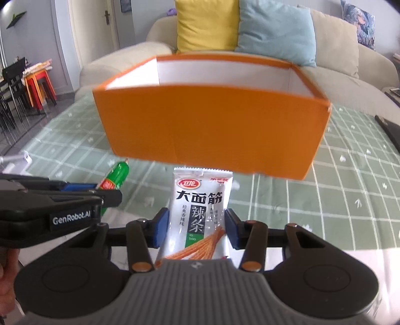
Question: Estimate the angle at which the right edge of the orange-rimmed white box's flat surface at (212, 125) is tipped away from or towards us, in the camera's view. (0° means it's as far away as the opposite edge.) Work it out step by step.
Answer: Normal (right, down, forward): x=-0.23, y=0.66, z=-0.71
Result: 12 deg towards us

